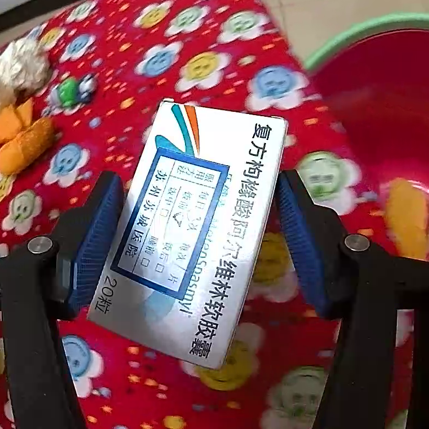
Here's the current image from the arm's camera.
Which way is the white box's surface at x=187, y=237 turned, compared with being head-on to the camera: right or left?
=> left
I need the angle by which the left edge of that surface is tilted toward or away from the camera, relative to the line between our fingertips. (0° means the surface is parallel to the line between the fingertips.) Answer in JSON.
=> {"direction": "away", "degrees": 13}
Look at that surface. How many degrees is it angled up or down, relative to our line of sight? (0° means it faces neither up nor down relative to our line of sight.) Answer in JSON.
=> {"direction": "up", "degrees": 5}
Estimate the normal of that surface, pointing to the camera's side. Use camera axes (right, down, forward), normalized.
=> [-0.18, -0.15, -0.97]
